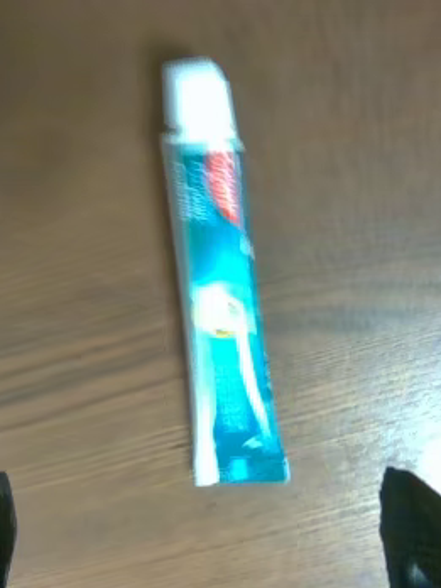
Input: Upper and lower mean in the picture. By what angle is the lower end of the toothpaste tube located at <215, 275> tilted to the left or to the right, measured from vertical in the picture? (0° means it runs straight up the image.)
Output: 8 deg right
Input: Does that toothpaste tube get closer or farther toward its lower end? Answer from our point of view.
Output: Farther
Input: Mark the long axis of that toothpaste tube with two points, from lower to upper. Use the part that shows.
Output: <243, 485> and <186, 59>
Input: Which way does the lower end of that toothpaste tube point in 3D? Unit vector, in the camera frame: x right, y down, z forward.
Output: [0.13, 0.96, 0.24]
